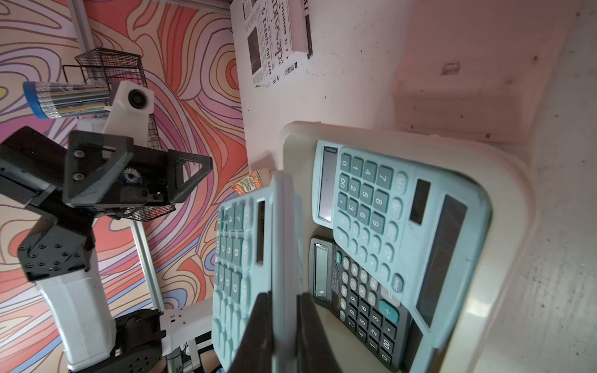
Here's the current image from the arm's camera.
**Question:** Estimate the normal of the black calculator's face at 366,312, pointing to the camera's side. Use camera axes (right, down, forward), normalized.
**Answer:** x=-0.80, y=0.20, z=-0.56

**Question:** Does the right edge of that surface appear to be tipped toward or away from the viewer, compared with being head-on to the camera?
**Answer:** toward

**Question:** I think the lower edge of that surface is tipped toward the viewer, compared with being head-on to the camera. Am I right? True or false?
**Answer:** false

